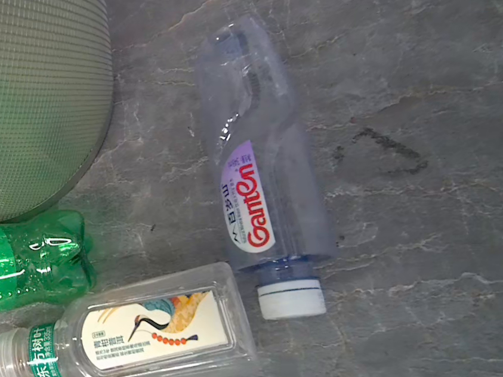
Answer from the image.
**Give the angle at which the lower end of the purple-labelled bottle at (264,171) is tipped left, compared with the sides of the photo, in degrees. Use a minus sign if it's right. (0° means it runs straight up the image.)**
-14

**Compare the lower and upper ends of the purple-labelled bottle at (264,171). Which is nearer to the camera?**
lower

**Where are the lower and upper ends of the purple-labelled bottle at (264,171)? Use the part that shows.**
(299,317) and (228,24)

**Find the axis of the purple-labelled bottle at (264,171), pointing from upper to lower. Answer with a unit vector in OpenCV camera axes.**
(0.23, 0.92, -0.31)

